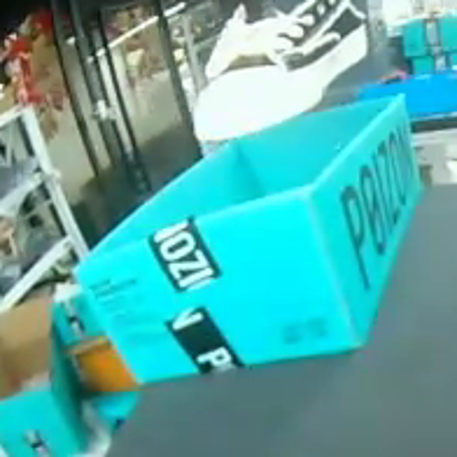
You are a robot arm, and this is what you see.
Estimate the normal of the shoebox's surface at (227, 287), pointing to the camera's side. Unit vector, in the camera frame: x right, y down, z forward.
[-0.41, 0.43, -0.80]
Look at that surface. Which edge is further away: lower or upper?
lower
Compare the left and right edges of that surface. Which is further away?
left
